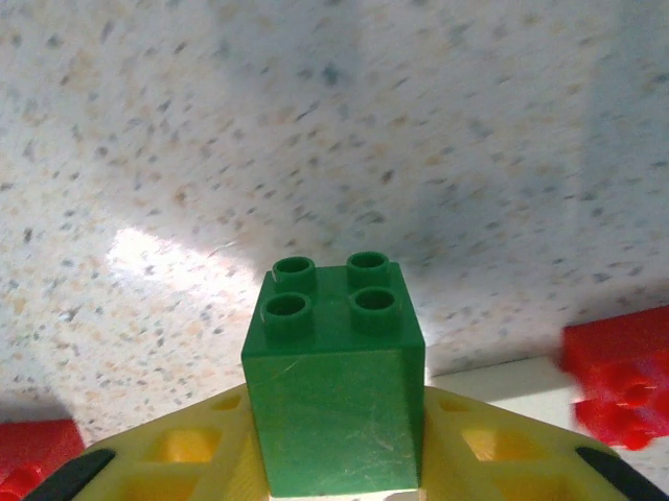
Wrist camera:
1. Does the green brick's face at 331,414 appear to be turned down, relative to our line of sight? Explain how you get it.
Normal (right, down, forward): [0.02, 0.38, -0.92]
Result: yep
